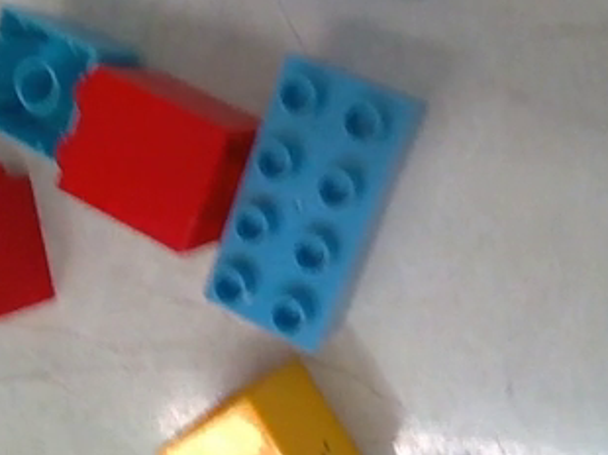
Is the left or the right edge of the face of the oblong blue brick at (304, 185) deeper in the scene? left
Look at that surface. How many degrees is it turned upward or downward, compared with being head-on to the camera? 6 degrees down
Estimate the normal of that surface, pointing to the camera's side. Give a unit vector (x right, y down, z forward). (-0.33, 0.16, -0.93)
